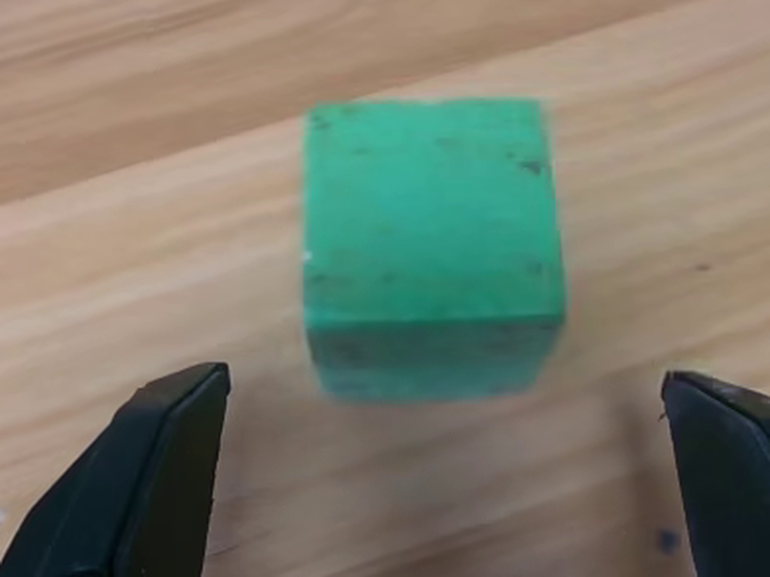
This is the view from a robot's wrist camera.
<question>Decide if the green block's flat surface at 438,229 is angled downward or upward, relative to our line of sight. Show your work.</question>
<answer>Normal (right, down, forward): (-0.06, -0.41, -0.91)
Result: upward</answer>
